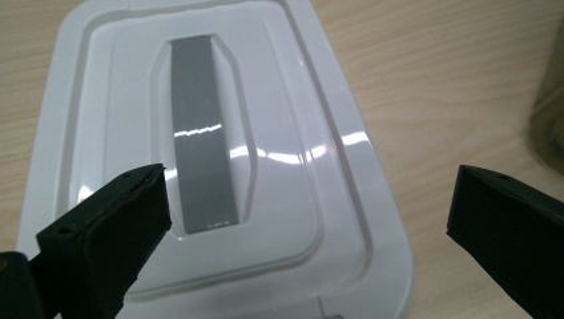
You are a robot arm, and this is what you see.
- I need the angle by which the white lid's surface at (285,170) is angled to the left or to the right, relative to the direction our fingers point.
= Right by 1 degree.
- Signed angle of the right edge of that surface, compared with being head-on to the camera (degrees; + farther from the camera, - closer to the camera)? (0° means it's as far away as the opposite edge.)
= 1
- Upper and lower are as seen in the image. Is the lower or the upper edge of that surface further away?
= Upper.
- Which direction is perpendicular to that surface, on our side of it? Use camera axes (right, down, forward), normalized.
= [0.01, -0.41, -0.91]
